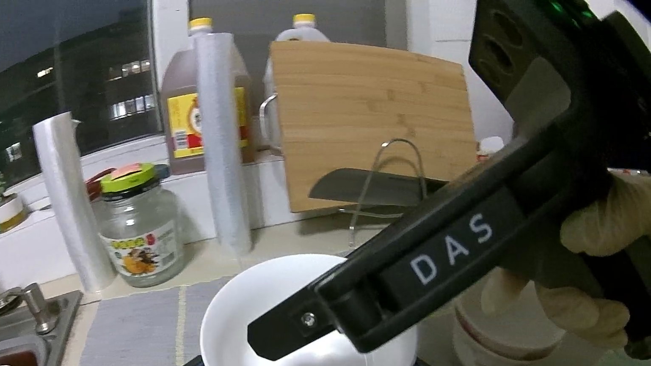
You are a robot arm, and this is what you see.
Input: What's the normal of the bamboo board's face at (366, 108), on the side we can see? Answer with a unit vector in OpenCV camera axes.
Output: (0.35, -0.06, -0.93)
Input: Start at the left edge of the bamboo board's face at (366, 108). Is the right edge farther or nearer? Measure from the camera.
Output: Farther
